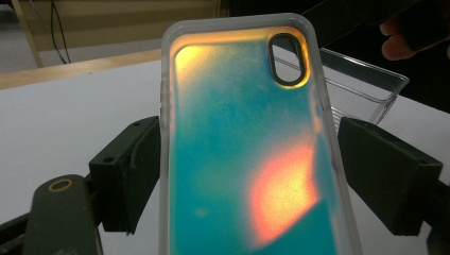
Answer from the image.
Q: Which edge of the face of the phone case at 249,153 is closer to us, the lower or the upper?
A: The lower edge.
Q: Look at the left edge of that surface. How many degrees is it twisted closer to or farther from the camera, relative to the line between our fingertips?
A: Farther from the camera by 3°.
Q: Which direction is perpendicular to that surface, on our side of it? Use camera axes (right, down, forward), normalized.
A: x=-0.05, y=-0.30, z=-0.95
